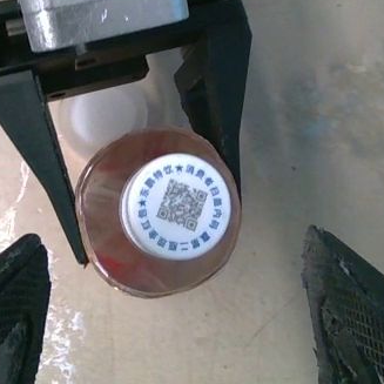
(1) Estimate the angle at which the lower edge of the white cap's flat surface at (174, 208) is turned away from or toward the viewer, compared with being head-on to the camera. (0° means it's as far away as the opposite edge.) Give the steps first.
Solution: Normal (right, down, forward): [0.17, -0.03, -0.99]
Result: 0°
